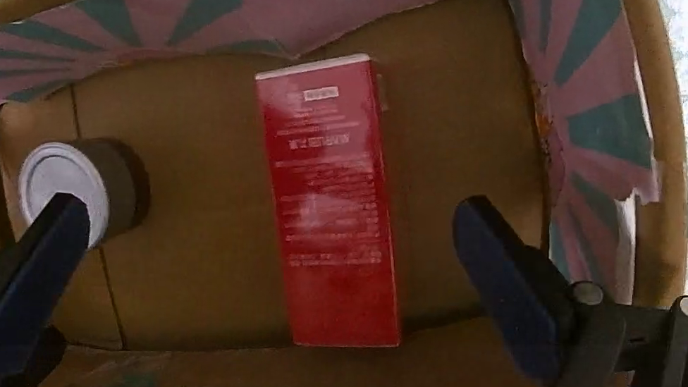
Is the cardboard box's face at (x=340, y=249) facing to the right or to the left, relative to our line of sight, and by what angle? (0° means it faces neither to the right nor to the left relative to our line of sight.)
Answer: 8 deg to the left
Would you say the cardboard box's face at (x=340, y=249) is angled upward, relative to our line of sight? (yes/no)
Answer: no
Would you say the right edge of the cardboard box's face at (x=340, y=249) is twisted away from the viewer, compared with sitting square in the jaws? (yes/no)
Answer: no
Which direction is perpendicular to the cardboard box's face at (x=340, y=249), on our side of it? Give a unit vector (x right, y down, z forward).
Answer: x=-0.12, y=0.26, z=-0.96
